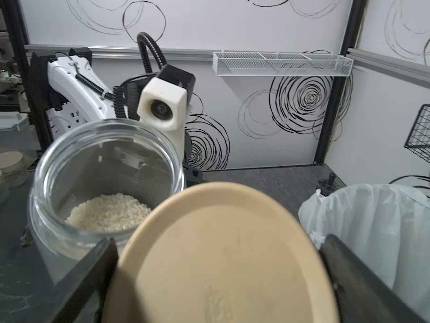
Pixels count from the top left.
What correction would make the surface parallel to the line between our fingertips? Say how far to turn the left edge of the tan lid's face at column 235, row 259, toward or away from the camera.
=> Turn it 4° toward the camera.
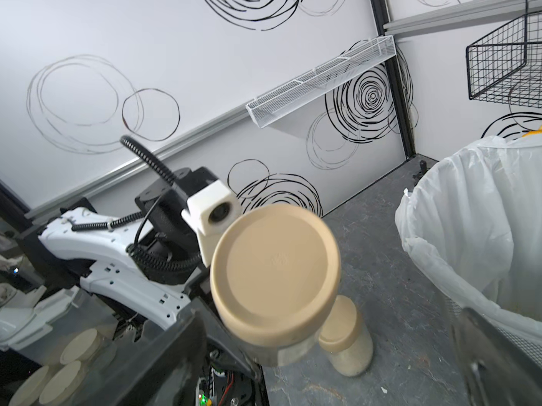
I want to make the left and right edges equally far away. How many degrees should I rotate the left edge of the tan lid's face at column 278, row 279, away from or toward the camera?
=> Turn it 3° toward the camera.
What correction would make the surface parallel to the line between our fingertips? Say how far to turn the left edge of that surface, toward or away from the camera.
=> Turn it 7° away from the camera.
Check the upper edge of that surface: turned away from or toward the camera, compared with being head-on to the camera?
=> Away.
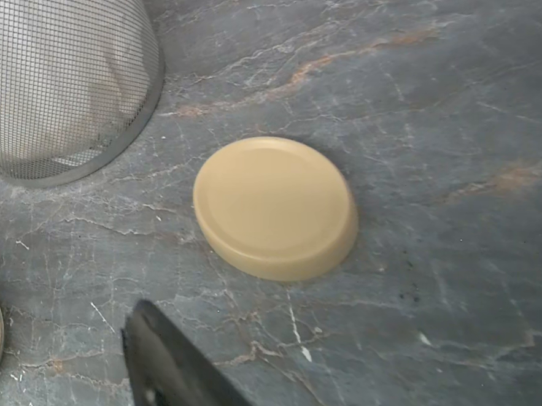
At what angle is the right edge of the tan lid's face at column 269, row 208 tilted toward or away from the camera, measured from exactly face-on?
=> 7° toward.
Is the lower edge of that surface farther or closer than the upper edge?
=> Closer.
